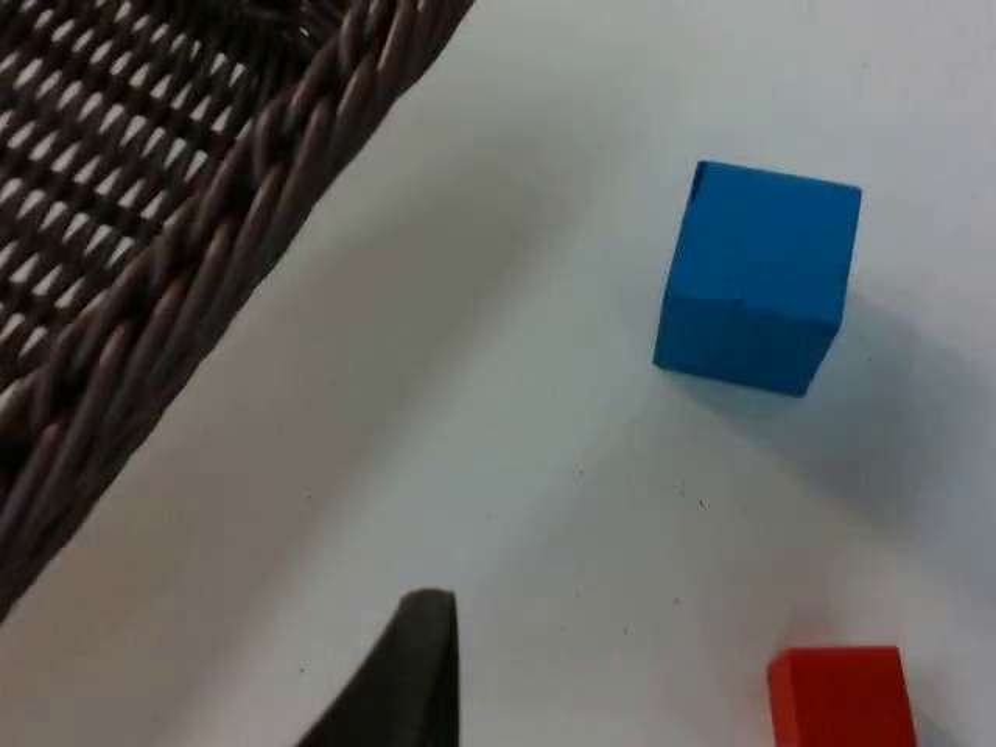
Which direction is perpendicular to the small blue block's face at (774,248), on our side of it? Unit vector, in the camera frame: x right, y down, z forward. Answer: x=-0.09, y=-0.45, z=-0.89
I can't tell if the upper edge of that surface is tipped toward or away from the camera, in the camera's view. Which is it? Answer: Away from the camera.
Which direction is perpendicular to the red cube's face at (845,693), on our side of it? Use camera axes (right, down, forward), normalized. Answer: x=-0.08, y=-0.38, z=-0.92
